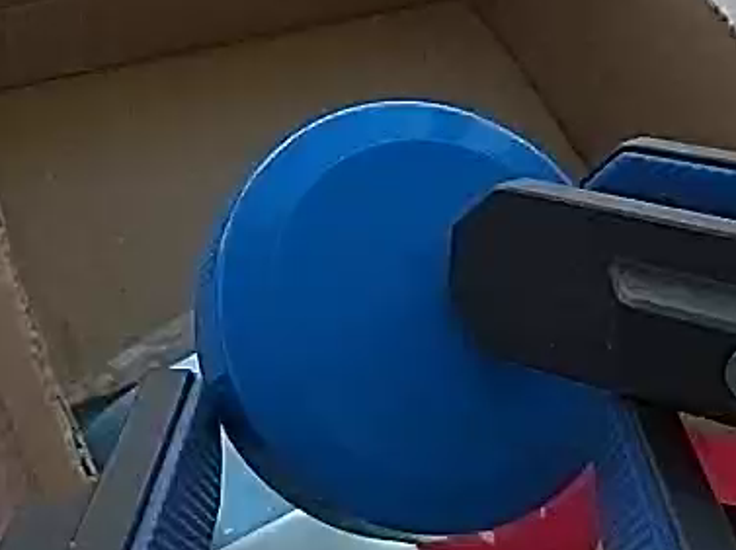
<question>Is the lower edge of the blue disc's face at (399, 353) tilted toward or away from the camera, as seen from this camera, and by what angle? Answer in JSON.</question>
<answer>{"direction": "toward", "degrees": 3}</answer>
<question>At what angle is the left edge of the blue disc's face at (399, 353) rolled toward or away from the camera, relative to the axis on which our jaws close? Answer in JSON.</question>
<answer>{"direction": "toward", "degrees": 8}</answer>
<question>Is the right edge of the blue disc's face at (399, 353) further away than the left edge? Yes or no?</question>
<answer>yes</answer>
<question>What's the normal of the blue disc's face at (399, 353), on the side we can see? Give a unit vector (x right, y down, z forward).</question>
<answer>[0.12, -0.11, -0.99]</answer>
